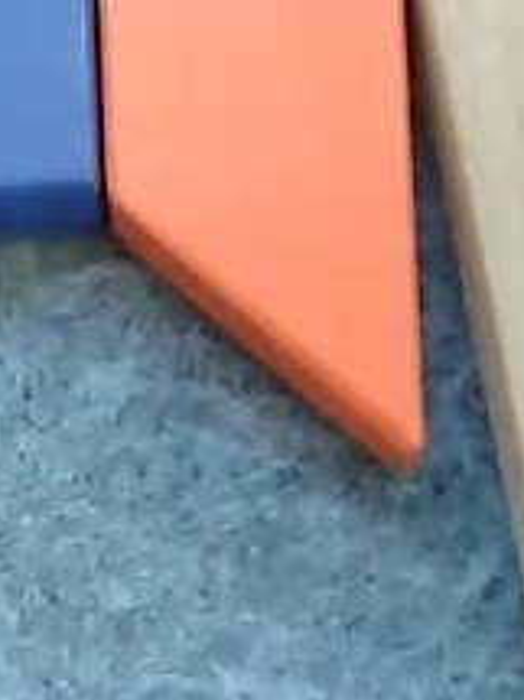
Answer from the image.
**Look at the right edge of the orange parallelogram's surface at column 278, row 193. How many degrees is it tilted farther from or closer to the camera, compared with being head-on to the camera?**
3 degrees farther

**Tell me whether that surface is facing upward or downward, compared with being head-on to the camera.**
up

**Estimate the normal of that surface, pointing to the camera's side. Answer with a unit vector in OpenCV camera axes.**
(0.05, -0.32, -0.95)

